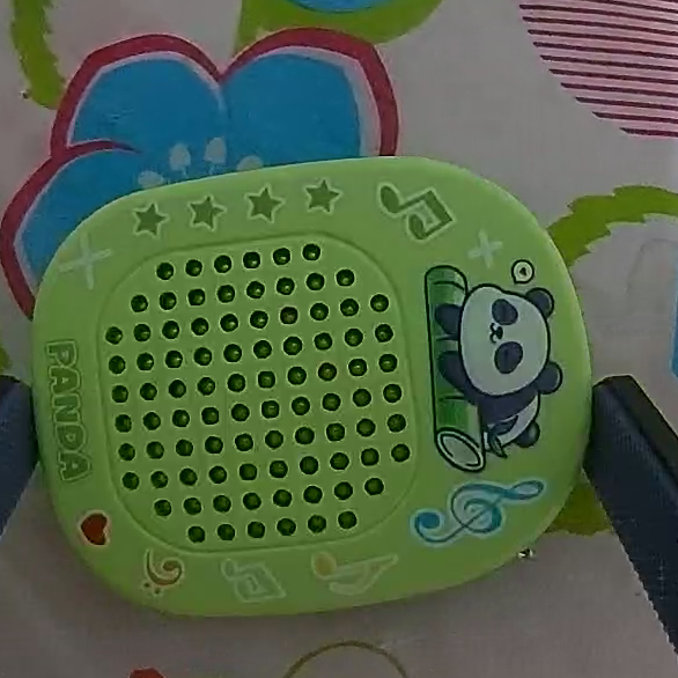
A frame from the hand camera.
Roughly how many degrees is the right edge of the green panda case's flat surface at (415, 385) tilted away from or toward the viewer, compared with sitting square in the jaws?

Toward the viewer by 2°.

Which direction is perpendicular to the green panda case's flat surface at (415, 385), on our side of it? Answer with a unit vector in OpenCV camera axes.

[0.00, -0.05, -1.00]

